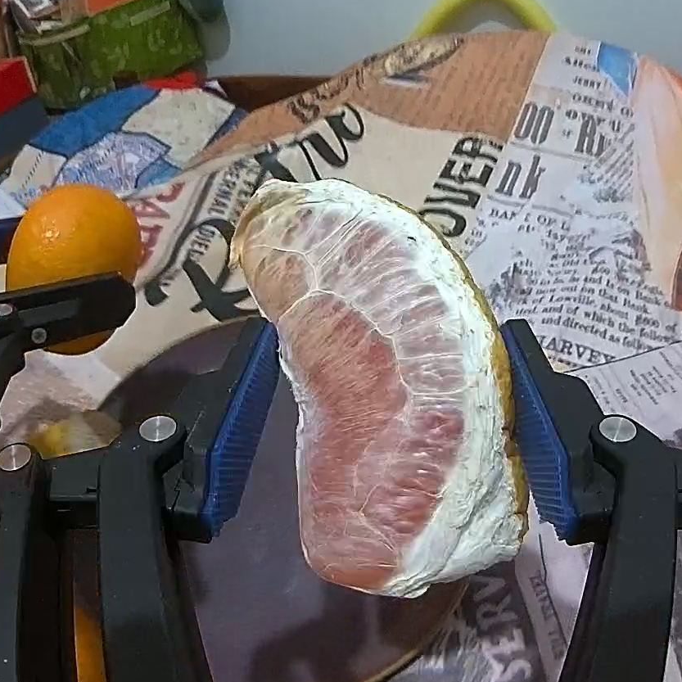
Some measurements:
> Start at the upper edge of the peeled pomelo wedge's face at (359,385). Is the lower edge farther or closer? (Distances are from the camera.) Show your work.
Normal (right, down, forward): [-0.50, -0.26, -0.83]
Result: closer
